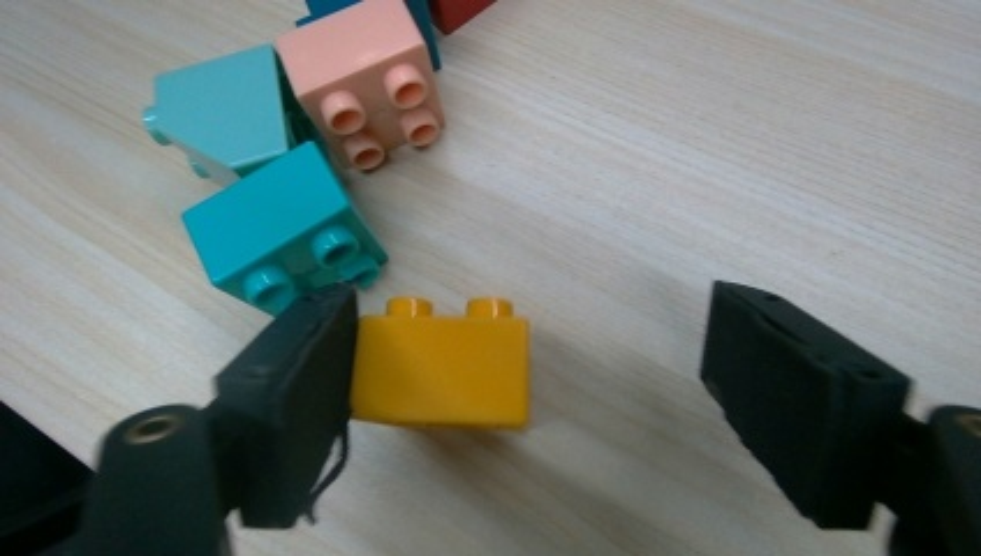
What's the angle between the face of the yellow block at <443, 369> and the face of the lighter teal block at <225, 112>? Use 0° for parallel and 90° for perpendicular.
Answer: 3°
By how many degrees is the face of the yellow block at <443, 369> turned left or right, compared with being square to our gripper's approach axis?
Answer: Left by 4°
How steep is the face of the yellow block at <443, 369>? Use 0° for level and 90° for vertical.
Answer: 3°
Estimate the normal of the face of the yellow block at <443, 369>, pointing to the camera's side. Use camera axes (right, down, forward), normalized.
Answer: [-0.05, -0.27, -0.96]
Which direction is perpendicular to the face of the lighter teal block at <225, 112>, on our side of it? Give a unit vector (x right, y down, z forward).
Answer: [-0.07, -0.32, -0.95]
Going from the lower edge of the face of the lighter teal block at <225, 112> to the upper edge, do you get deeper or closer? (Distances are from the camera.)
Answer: Deeper
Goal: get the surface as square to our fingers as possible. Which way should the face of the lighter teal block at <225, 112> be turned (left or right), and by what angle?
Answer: Turn it right by 6°
